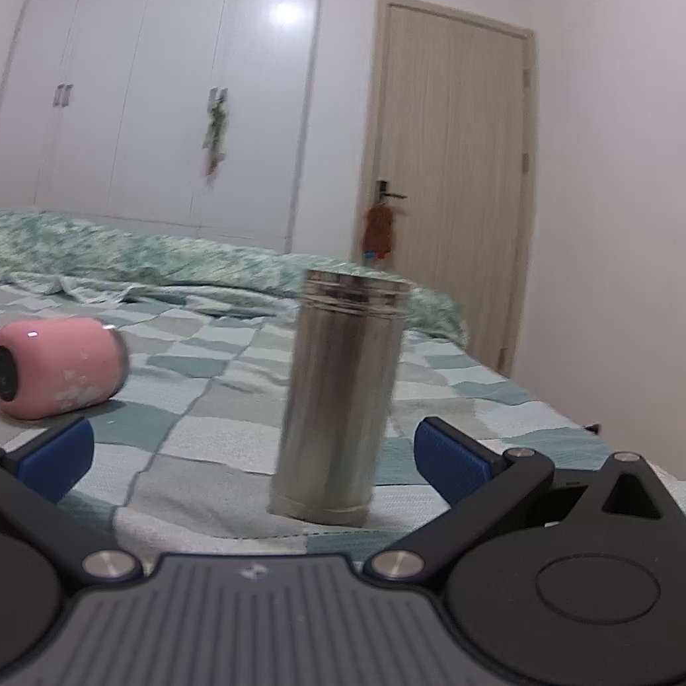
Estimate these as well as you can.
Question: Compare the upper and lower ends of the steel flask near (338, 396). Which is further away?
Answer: Lower

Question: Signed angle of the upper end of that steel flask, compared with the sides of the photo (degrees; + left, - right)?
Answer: -8

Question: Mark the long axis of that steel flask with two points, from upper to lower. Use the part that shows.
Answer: (354, 267) and (317, 523)

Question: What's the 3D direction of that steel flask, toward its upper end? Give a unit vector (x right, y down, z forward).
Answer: [0.13, -0.99, -0.11]

